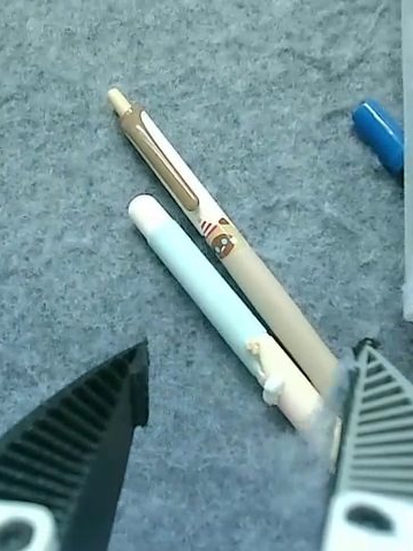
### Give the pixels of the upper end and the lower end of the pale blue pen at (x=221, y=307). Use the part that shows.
(x=133, y=199) and (x=316, y=423)

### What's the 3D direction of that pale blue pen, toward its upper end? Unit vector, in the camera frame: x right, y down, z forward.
x=-0.61, y=-0.75, z=0.26

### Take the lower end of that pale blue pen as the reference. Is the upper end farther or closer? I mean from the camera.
farther

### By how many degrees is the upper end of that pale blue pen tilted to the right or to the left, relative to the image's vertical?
left by 39°

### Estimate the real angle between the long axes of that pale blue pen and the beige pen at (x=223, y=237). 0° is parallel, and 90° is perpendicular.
5°

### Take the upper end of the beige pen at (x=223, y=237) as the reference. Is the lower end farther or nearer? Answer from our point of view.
nearer

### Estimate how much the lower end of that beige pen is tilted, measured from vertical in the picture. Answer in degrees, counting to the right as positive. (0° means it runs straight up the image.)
37

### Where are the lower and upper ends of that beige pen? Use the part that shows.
(x=336, y=387) and (x=111, y=88)

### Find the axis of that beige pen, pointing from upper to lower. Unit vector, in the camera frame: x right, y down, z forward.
x=0.58, y=0.79, z=-0.19

